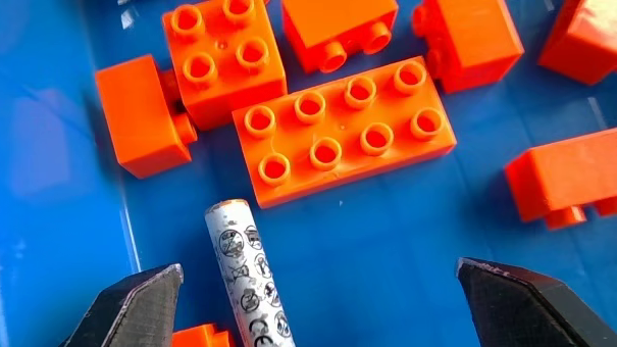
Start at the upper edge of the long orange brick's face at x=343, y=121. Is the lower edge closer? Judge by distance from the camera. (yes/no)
Yes
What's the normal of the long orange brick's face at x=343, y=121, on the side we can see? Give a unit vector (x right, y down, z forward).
[0.02, -0.29, -0.96]
